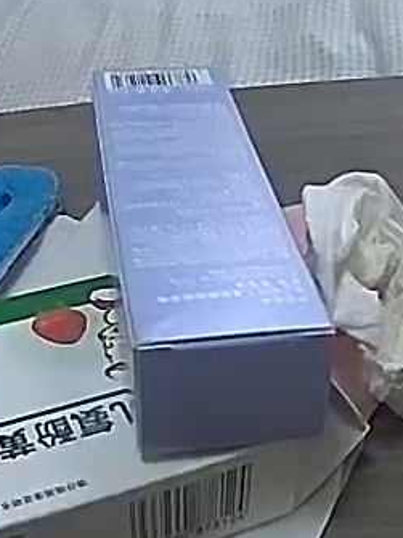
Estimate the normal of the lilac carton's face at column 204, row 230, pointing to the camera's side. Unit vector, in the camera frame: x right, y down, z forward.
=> x=0.02, y=-0.84, z=-0.55
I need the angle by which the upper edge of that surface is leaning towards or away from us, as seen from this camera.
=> away by 59°
